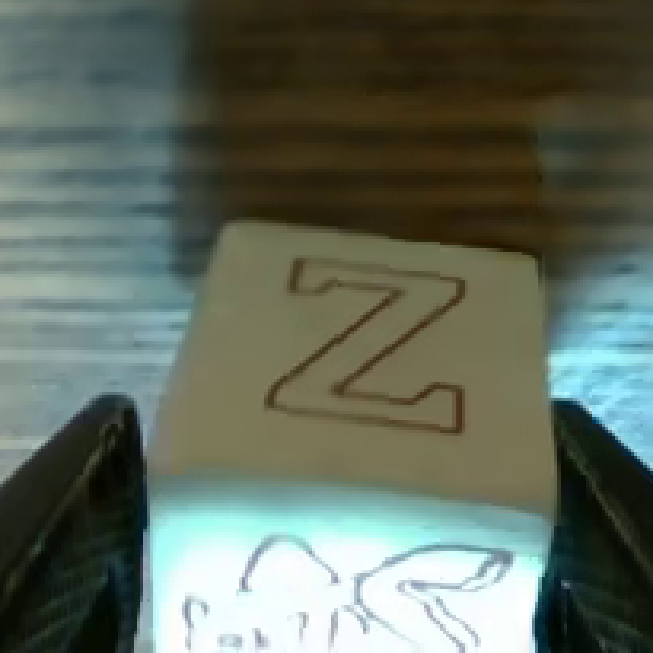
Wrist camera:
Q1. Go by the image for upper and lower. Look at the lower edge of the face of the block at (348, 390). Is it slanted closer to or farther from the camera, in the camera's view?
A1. Closer

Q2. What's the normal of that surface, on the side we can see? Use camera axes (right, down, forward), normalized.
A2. x=0.10, y=-0.73, z=-0.68

